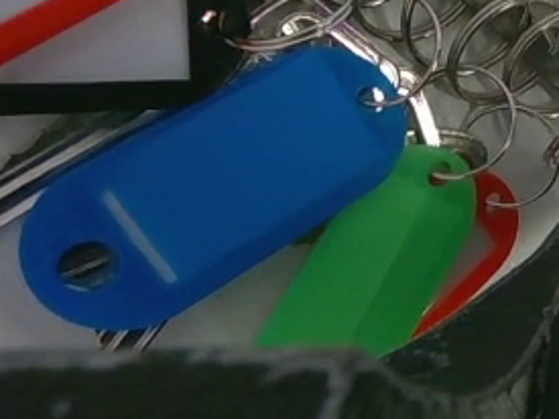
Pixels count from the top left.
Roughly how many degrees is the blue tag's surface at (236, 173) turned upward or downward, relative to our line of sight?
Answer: down by 5 deg
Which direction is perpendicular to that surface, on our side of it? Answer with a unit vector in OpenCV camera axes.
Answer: [0.18, 0.13, -0.98]
